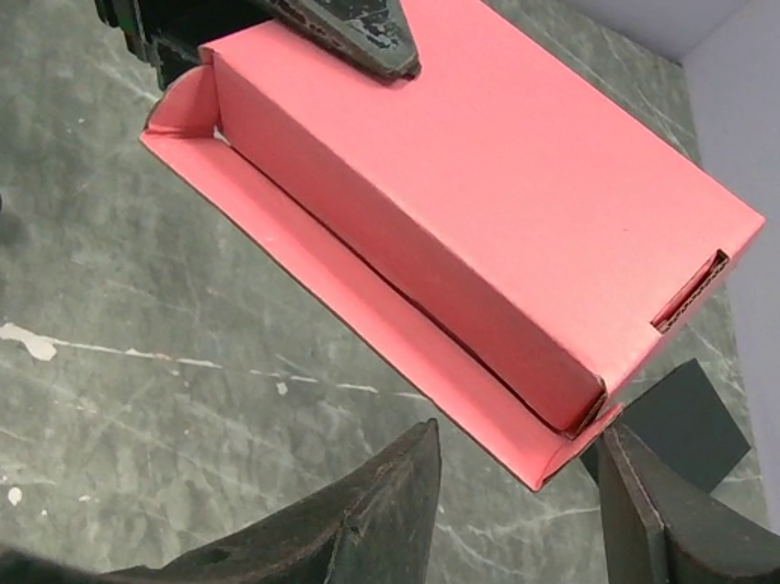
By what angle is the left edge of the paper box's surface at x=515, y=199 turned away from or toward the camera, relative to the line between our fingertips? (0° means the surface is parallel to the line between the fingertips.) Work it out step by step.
Normal (right, down, forward): [0.07, -0.58, -0.81]
Line between the fingertips: [0.97, -0.01, -0.23]
Result: 15 degrees toward.
